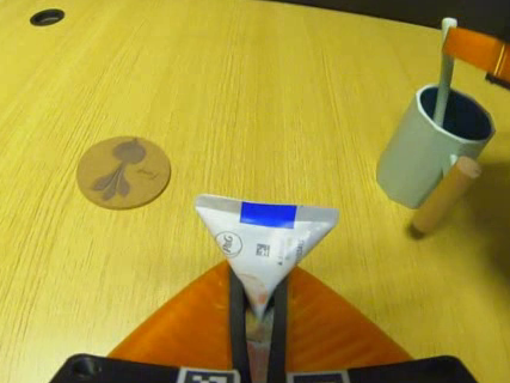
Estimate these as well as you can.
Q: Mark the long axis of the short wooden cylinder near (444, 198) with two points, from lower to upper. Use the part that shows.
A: (413, 235) and (474, 159)
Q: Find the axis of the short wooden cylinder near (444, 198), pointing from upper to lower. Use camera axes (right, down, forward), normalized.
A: [-0.09, 0.59, 0.80]
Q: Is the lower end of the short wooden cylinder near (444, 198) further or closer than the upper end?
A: Further.
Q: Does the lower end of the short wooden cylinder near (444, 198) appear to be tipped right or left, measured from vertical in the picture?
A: Left.
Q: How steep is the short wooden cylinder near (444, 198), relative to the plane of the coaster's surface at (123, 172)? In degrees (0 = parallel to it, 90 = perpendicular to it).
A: 85°.
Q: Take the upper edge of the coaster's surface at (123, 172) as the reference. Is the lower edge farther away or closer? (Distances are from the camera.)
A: Closer.
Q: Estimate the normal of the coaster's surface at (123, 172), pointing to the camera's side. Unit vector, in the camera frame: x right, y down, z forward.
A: [0.15, -0.55, -0.82]
